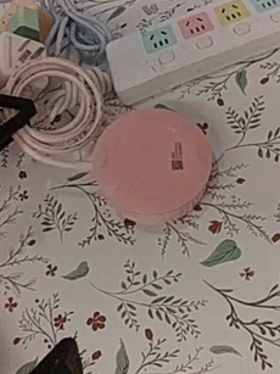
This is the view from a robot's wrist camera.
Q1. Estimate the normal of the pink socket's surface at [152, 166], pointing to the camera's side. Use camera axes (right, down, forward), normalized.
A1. (-0.12, -0.39, -0.91)

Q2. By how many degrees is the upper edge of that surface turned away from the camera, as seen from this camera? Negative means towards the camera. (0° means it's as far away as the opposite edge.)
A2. 26

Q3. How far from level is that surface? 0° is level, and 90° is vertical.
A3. 13 deg

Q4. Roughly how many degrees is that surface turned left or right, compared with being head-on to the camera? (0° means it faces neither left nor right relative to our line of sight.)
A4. Left by 6 deg

